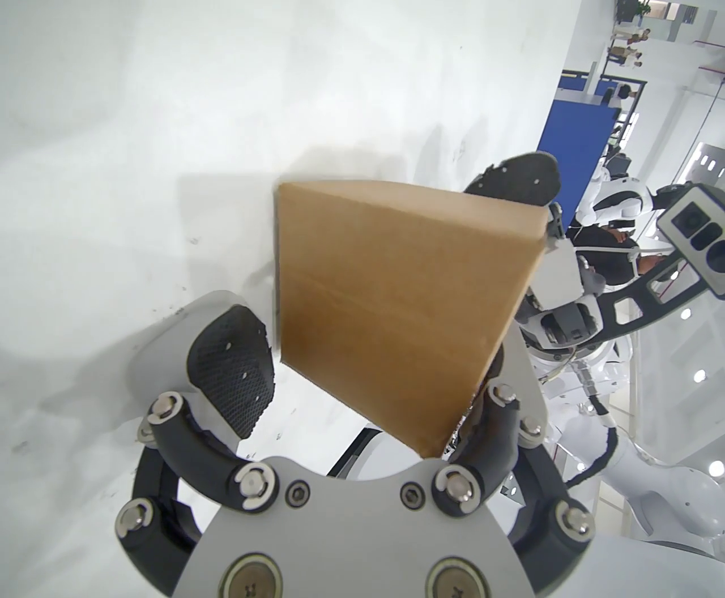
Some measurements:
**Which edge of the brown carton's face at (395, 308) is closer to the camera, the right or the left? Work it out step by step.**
Normal (right, down, forward): [-0.49, 0.30, -0.82]
Result: right

